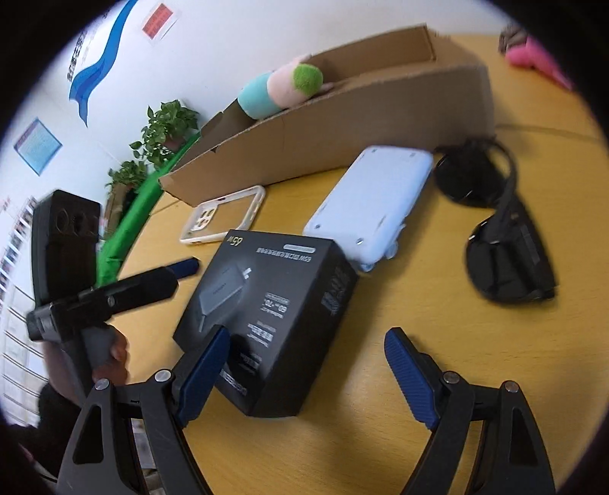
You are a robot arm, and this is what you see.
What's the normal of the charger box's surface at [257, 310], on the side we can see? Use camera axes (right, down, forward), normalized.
(-0.47, -0.51, -0.72)
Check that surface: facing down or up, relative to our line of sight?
Up
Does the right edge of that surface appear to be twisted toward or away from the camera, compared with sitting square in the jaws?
Toward
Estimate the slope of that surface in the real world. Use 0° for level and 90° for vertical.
3 degrees
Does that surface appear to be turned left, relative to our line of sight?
Yes
